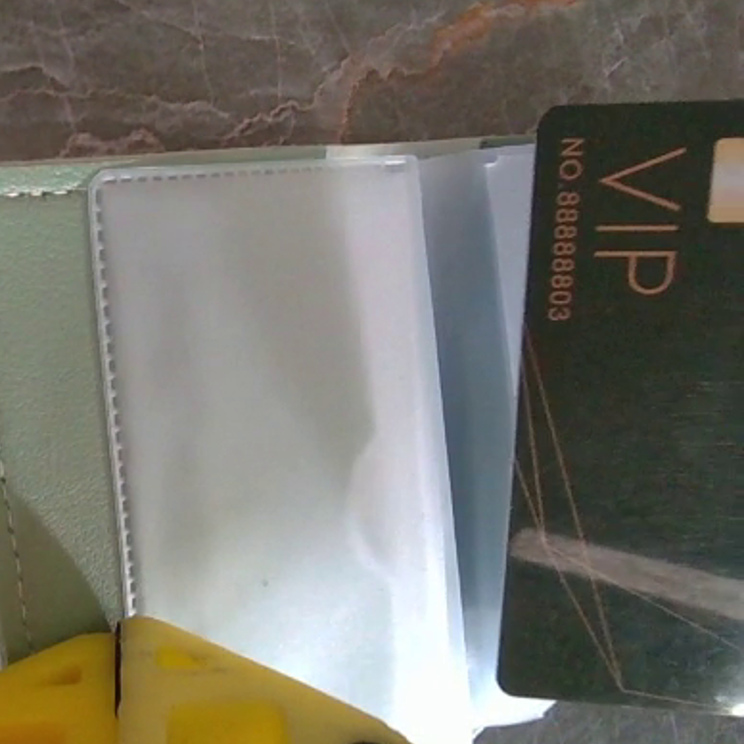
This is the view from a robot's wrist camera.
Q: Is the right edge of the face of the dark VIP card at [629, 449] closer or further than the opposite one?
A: further
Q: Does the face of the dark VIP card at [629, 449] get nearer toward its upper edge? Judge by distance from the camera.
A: yes
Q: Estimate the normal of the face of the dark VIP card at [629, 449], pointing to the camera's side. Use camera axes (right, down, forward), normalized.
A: [0.14, 0.11, -0.98]
